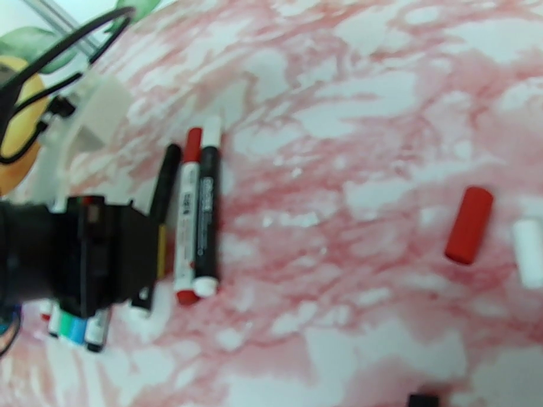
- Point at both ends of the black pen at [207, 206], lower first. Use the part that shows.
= [206, 297] and [214, 116]
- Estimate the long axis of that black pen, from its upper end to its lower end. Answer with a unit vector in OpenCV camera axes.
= (0.05, 0.84, -0.54)
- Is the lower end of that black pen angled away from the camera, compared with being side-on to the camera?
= no
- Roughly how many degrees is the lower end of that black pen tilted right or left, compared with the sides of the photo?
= 2° left
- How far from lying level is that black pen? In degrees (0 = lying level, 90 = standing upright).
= 1°
